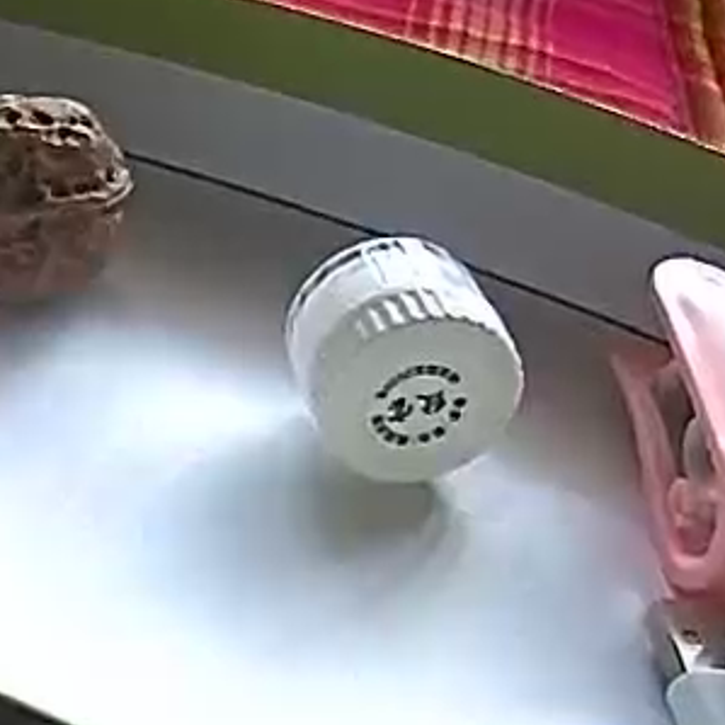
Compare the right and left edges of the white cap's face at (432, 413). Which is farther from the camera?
Right

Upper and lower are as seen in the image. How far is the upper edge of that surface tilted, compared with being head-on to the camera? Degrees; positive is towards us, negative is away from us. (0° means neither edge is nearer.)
39

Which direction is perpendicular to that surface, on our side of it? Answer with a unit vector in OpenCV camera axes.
(0.26, 0.57, -0.78)

